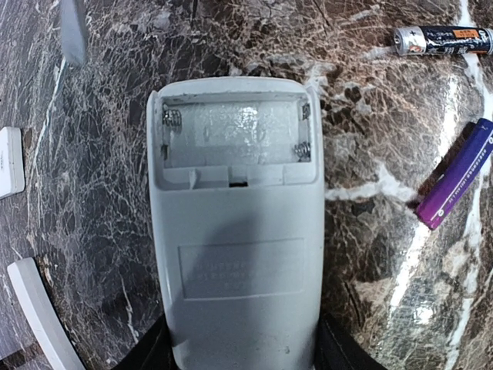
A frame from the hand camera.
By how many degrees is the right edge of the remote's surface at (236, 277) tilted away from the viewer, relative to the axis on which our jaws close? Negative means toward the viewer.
4

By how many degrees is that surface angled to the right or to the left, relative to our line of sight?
To the right by 2°

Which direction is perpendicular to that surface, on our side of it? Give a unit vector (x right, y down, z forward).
x=0.07, y=0.05, z=-1.00

